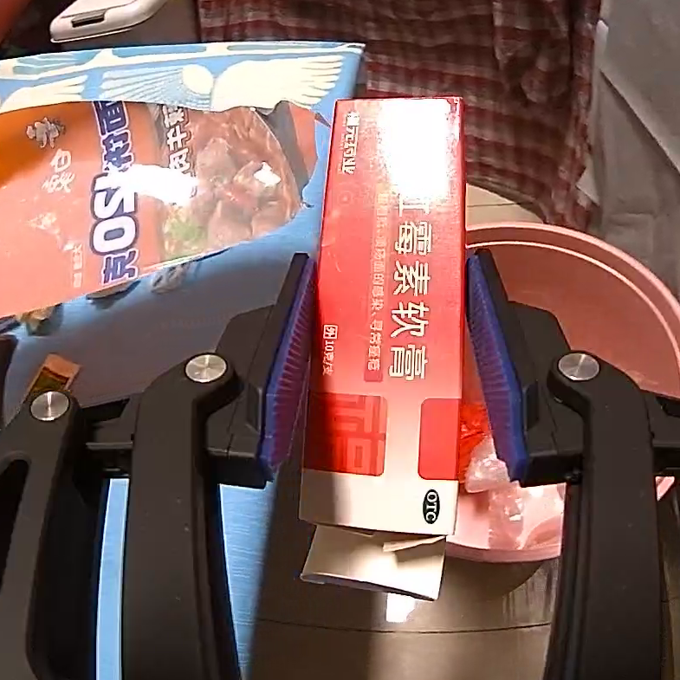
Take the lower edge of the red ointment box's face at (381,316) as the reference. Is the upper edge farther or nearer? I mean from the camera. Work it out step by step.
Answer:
Normal (right, down, forward): (-0.22, -0.14, -0.97)
Result: farther
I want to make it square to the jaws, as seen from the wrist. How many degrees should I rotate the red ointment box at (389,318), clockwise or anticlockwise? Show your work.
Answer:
Ends: upper (399,94); lower (379,538)
Axis, lower to upper (right, down, forward): (0.07, -0.99, 0.12)
Fingers: (0.08, -0.59, 0.80)
Result: turn it 3° anticlockwise
